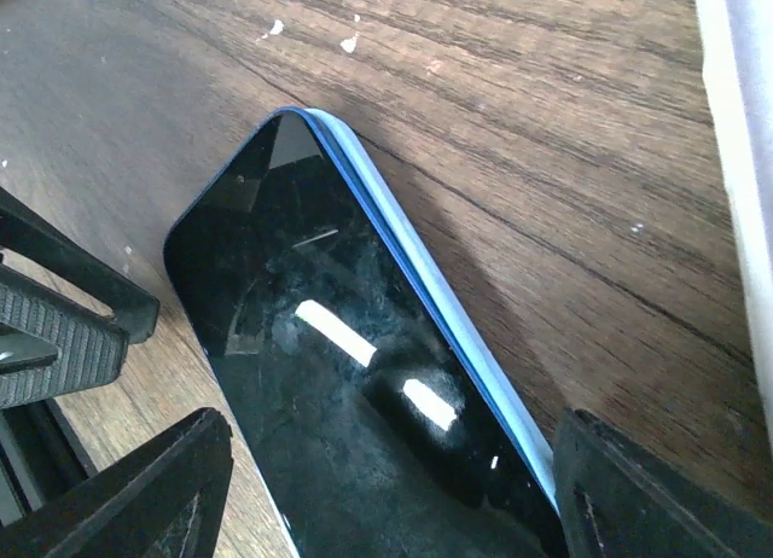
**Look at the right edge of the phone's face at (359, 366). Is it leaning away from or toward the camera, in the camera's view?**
Toward.

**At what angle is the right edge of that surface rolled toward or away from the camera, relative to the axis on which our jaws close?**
29 degrees toward.

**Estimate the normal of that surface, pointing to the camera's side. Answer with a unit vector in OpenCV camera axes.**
x=-0.49, y=0.03, z=-0.87

